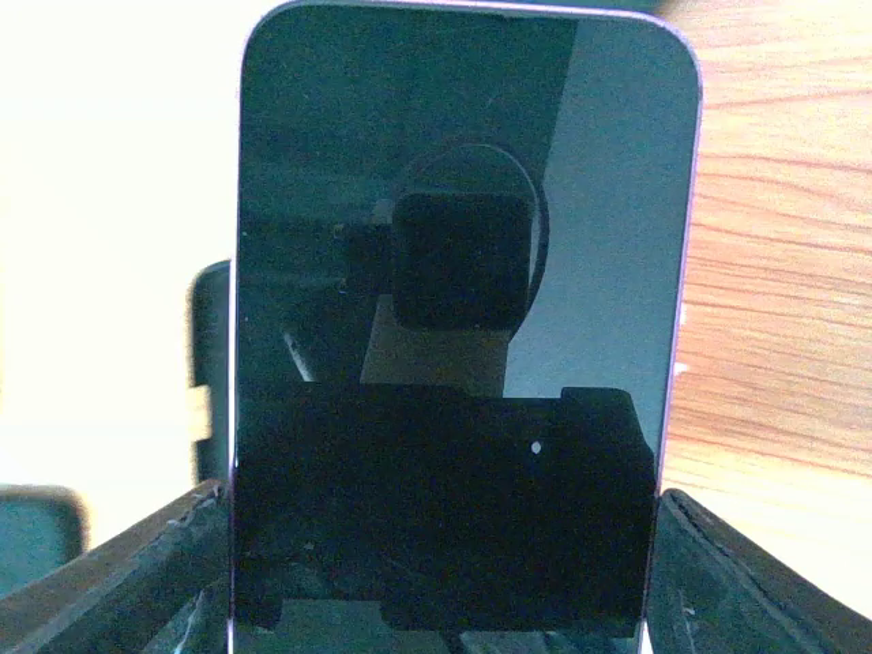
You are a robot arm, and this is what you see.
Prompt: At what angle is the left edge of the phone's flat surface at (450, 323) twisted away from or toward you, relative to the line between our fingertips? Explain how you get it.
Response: Normal (right, down, forward): [0.00, 0.08, -1.00]
Line between the fingertips: [1.00, -0.01, -0.02]
Result: toward me by 1 degree

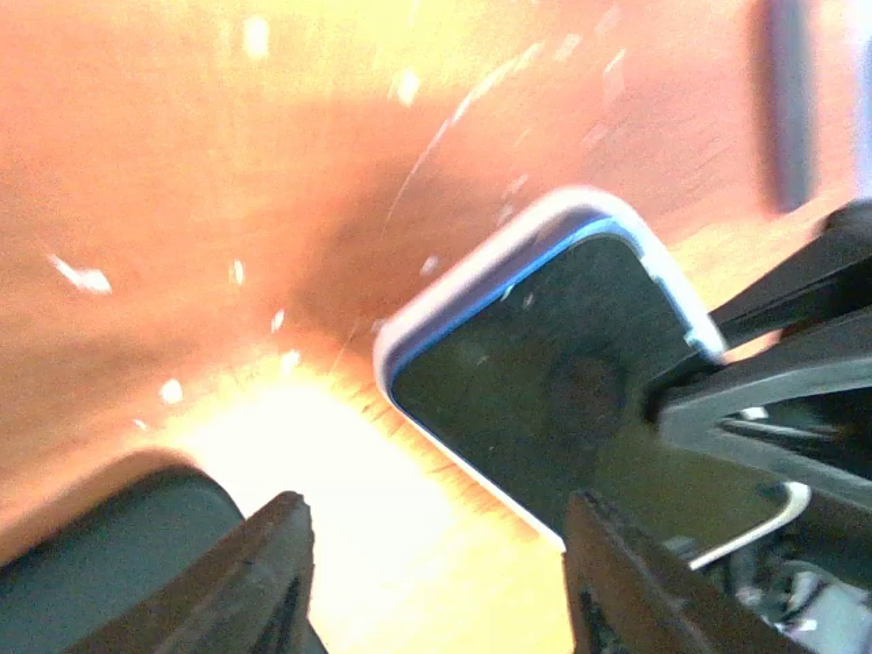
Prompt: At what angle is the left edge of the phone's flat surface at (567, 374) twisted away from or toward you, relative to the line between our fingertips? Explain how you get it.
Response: Normal (right, down, forward): [0.13, 0.52, -0.84]
Line between the fingertips: [1.00, -0.01, -0.01]
Result: toward me by 8 degrees

